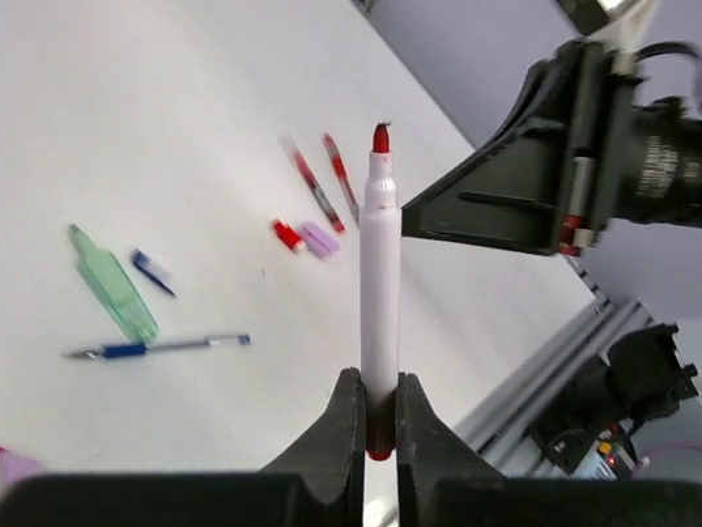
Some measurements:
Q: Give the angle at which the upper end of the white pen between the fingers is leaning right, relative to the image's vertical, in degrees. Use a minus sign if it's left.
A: 0
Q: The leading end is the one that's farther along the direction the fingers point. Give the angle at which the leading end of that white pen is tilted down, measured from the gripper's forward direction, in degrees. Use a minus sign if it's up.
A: -56
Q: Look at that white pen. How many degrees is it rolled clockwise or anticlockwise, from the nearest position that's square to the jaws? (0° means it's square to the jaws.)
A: 0 degrees
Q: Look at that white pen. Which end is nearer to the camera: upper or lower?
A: The upper end
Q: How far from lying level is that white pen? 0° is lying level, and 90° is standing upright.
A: 42 degrees
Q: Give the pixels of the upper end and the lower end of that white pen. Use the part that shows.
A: (383, 123) and (382, 459)
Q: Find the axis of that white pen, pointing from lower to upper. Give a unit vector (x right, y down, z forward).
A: [-0.01, -0.99, -0.17]
